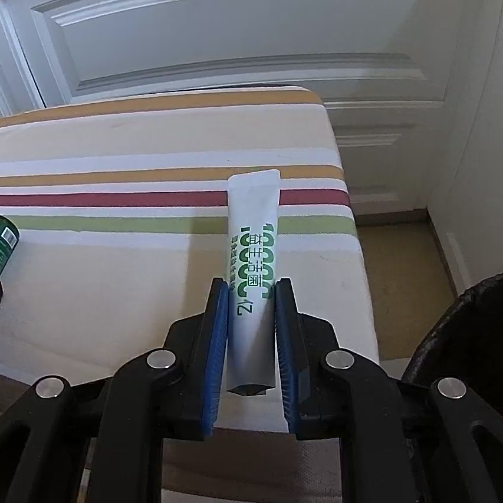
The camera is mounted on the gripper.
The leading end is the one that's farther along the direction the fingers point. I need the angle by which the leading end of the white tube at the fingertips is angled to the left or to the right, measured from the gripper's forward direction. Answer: right by 2 deg
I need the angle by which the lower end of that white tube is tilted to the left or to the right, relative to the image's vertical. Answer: left by 2 deg
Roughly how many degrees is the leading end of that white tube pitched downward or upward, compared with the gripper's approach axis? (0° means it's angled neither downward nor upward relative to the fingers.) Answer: up by 33 deg
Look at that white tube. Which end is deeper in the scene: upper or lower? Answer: upper
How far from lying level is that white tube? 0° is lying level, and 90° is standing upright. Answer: 2 deg
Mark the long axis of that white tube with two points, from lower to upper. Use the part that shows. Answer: [247, 396] and [255, 168]
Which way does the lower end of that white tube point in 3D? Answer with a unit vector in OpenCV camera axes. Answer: (-0.03, 0.83, -0.56)
